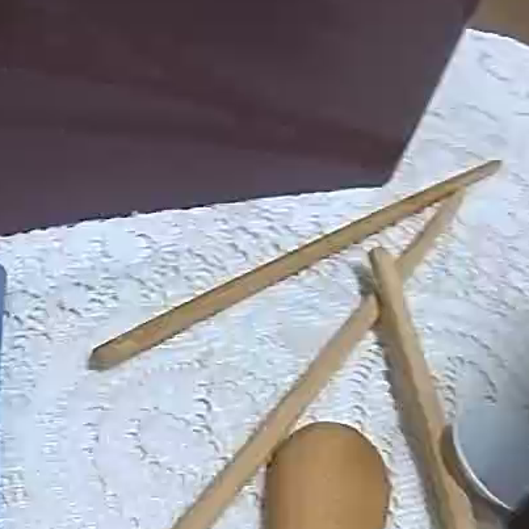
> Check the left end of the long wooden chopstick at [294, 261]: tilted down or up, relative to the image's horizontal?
down
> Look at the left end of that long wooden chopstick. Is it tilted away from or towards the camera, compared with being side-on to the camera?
towards
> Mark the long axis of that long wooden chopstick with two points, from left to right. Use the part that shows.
[89, 364] and [499, 162]
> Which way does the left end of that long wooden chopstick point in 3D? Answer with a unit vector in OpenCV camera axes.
[-0.68, 0.33, -0.65]
